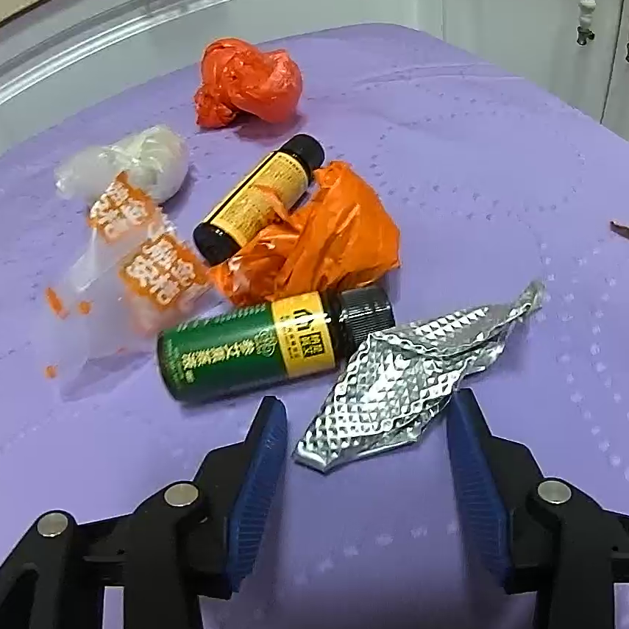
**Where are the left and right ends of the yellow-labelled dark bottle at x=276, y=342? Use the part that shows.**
x=162, y=377 and x=391, y=306

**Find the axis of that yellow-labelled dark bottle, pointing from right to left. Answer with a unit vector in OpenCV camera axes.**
[-0.95, 0.30, 0.01]

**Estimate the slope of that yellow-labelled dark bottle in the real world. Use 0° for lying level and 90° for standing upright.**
2°

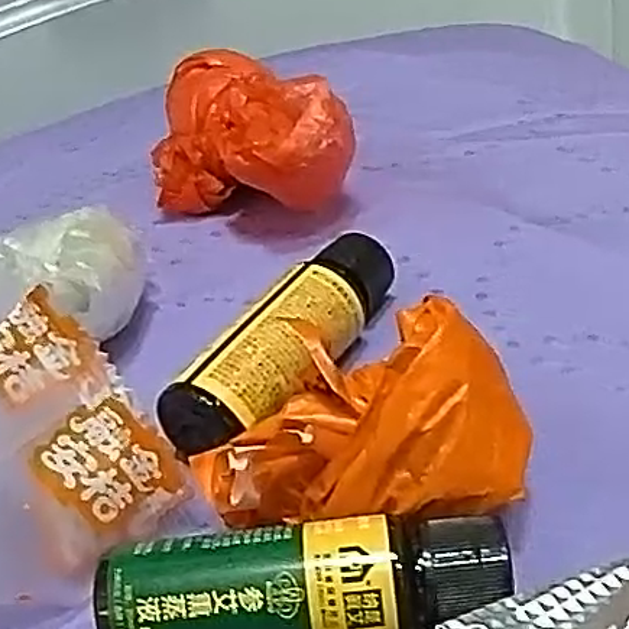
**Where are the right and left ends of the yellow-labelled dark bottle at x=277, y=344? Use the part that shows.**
x=386, y=250 and x=170, y=440

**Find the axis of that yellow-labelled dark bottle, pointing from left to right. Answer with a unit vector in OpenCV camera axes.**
[0.56, -0.50, 0.66]

